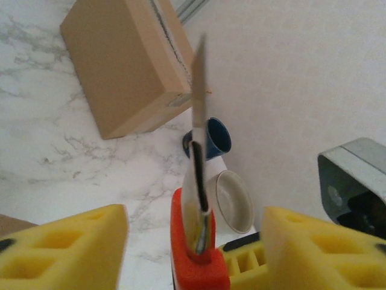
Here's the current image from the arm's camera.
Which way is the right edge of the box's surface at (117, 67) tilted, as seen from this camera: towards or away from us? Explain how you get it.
Normal (right, down, forward): (-0.52, 0.14, -0.84)
Result: Towards.
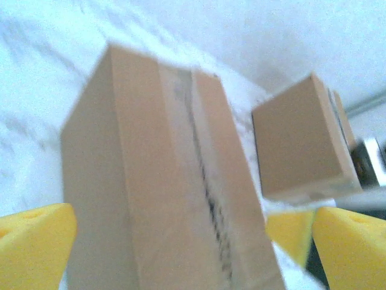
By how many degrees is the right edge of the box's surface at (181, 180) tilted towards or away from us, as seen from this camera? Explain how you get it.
Normal (right, down, forward): (0.60, -0.37, -0.71)
Result: Away by 36°.
